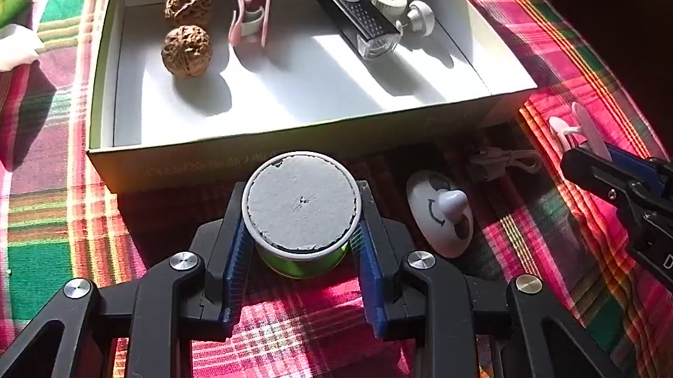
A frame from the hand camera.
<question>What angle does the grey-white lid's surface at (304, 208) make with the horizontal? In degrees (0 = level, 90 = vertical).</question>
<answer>6 degrees.</answer>
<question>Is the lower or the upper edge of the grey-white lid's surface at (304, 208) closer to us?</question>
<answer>Lower.</answer>
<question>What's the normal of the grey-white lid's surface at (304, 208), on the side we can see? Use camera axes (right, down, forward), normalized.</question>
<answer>(0.12, -0.43, -0.89)</answer>
